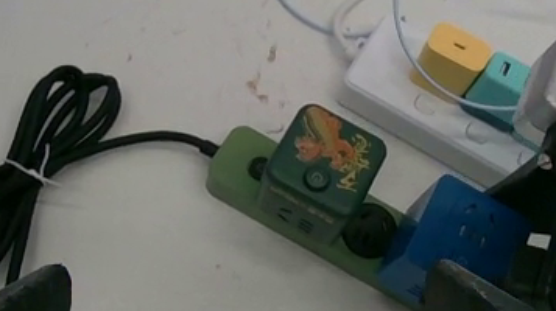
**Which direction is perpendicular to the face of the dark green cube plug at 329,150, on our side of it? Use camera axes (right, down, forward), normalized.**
[0.10, -0.36, -0.93]

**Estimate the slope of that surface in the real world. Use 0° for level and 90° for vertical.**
6 deg

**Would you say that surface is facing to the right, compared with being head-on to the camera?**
Yes

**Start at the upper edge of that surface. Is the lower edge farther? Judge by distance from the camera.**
No

